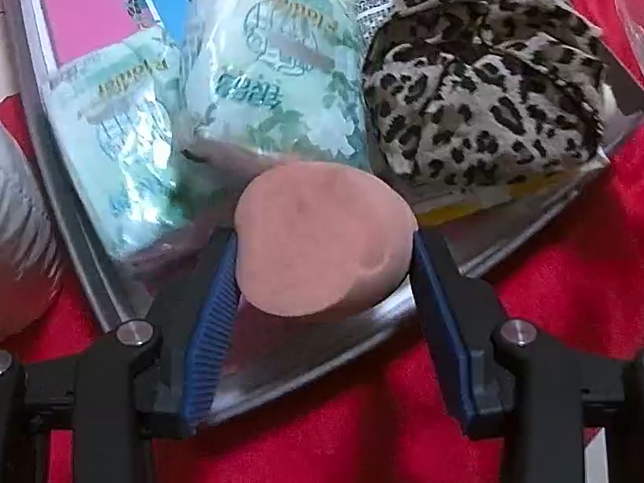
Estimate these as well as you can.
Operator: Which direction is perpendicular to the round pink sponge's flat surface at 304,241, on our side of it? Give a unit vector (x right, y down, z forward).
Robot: (-0.23, -0.27, -0.93)
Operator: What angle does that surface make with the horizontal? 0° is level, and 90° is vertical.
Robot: 21 degrees
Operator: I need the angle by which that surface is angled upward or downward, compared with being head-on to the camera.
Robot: Up by 16 degrees
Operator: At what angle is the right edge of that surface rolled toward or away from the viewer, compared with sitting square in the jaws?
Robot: Toward by 13 degrees
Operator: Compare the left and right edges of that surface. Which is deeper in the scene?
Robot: Left
